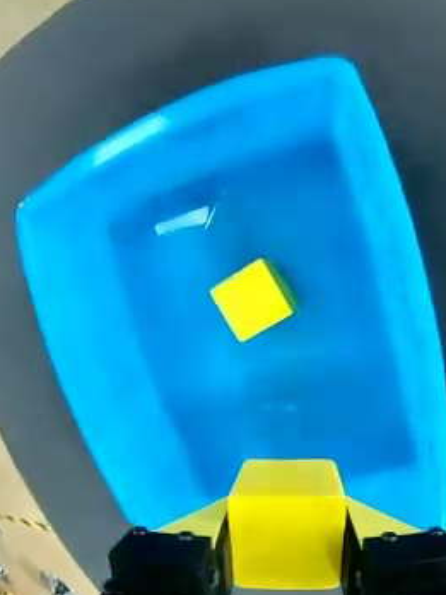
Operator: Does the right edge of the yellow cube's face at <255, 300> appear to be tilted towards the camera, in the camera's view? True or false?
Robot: True.
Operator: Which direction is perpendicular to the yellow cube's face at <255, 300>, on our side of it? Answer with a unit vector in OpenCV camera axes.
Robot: (-0.23, 0.11, -0.97)
